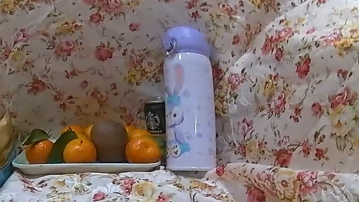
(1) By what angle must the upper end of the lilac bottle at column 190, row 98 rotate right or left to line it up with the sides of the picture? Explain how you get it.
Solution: Ends: upper column 187, row 26; lower column 189, row 171
Result: Turn it 1° right.
